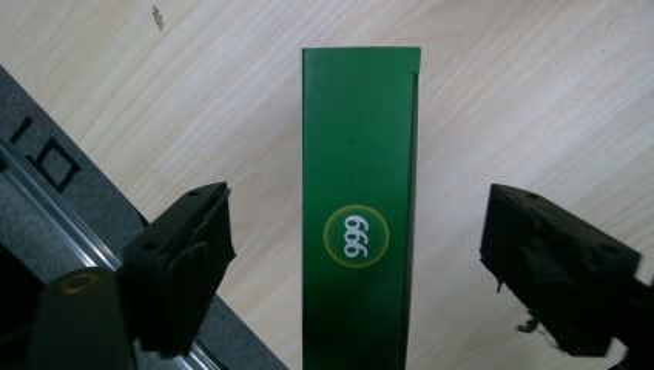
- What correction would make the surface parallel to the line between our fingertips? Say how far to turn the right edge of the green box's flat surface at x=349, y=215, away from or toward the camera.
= turn it away from the camera by 7°
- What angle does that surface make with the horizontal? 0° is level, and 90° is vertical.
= 1°
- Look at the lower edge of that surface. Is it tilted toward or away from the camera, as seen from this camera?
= away
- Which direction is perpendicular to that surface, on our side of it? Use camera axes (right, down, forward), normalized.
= [-0.12, 0.19, -0.98]
